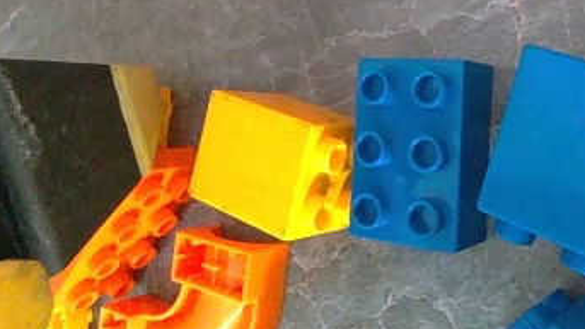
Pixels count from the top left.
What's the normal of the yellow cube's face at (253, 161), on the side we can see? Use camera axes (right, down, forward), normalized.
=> x=-0.62, y=0.04, z=-0.78
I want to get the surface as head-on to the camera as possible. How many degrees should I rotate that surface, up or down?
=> turn it up by 3°
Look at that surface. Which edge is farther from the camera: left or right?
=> left
